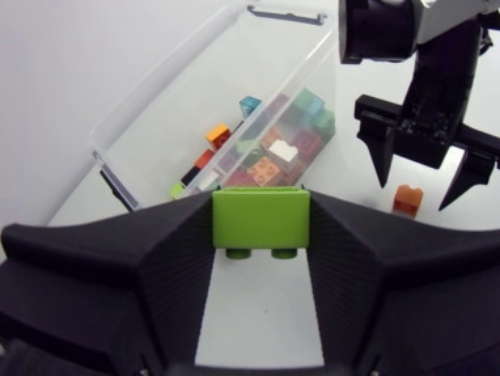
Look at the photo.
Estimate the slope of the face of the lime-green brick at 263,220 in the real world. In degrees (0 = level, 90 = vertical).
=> 36°.
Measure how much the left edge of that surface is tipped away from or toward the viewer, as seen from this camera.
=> 1° away.
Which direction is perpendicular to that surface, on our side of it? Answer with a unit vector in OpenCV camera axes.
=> x=-0.06, y=0.06, z=-1.00
